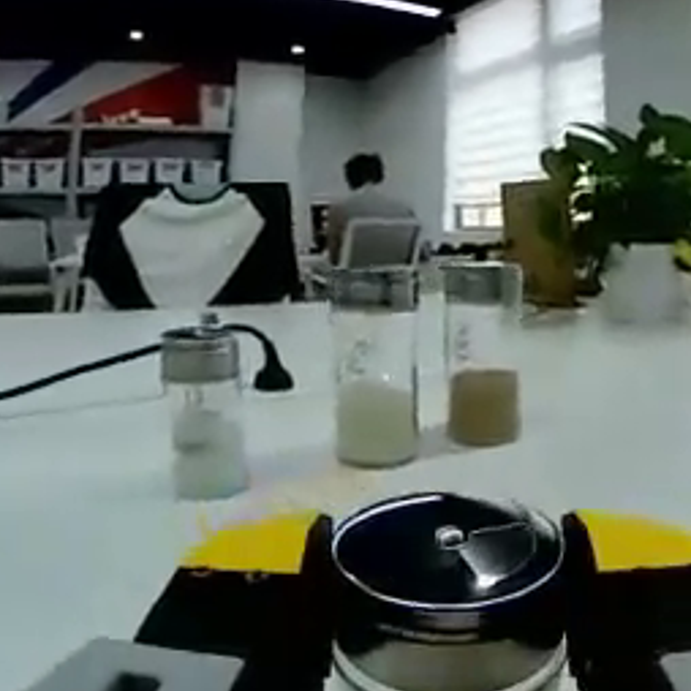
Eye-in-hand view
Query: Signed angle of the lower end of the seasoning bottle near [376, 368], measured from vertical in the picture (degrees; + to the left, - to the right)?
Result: -1
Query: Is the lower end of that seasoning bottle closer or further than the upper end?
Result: further
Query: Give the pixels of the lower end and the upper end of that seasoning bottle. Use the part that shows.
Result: [379, 467] and [374, 269]
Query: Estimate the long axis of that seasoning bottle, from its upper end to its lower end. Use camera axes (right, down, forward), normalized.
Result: [0.02, 0.98, 0.20]
